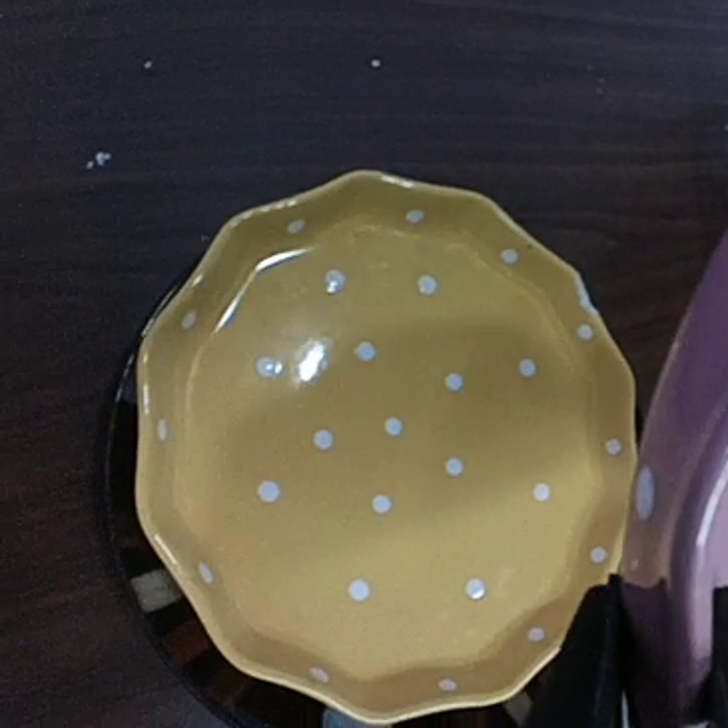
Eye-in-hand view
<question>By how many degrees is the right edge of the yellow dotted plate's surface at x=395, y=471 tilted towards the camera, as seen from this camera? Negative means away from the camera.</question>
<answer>-20</answer>
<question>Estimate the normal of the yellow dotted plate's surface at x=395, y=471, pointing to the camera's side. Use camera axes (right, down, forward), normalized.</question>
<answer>[0.30, -0.13, -0.95]</answer>
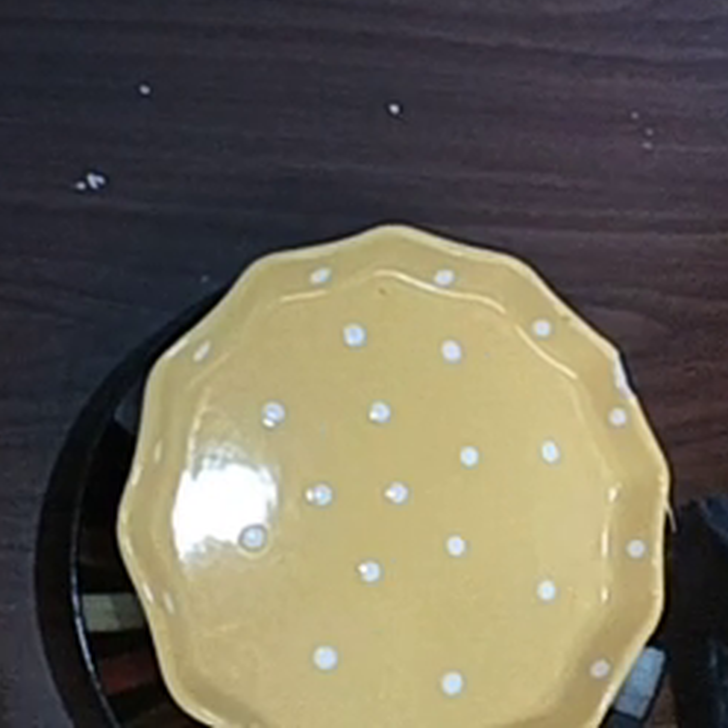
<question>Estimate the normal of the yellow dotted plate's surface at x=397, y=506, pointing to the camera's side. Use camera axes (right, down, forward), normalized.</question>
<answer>[0.39, -0.23, -0.89]</answer>
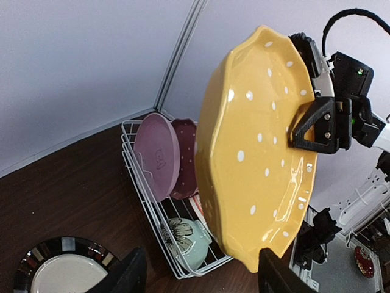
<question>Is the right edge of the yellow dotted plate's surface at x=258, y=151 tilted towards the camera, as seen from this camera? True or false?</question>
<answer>False</answer>
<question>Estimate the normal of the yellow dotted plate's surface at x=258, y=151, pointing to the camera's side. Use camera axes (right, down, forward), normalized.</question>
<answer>[0.68, 0.07, -0.73]</answer>
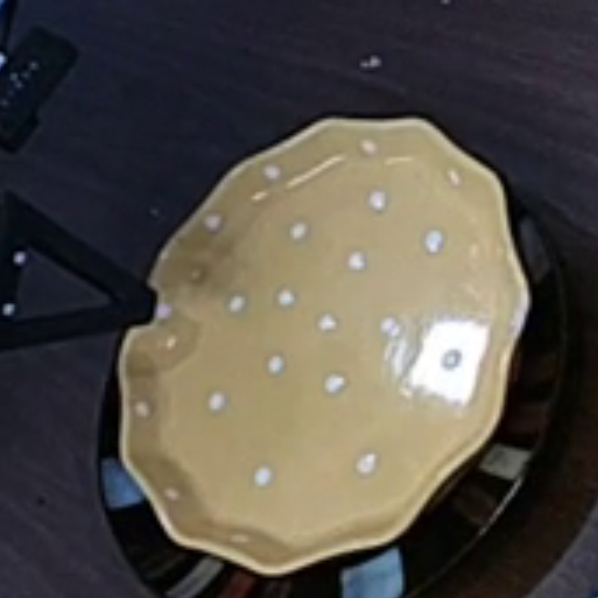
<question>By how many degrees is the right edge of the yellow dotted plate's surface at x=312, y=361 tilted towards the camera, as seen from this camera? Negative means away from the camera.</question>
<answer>36</answer>
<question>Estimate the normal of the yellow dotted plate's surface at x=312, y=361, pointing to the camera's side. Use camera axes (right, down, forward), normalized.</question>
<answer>[-0.56, -0.35, -0.75]</answer>
